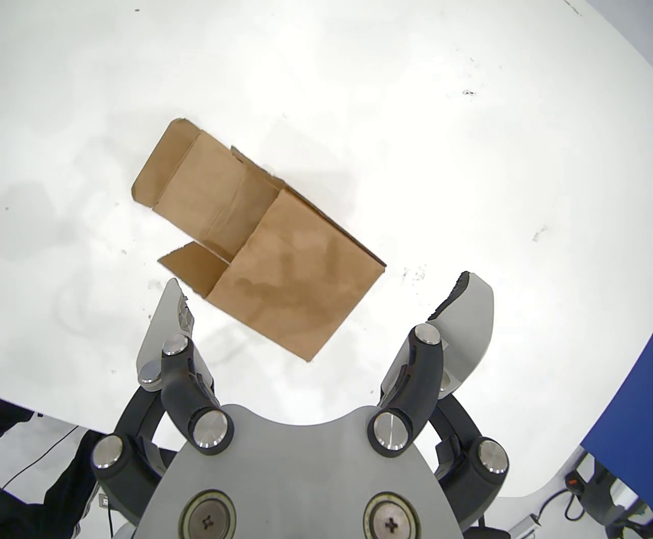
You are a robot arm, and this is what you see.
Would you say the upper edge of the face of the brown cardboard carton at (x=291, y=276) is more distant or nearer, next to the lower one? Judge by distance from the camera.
nearer
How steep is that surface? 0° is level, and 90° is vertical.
2 degrees
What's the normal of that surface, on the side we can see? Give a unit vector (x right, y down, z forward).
(0.17, 0.26, -0.95)
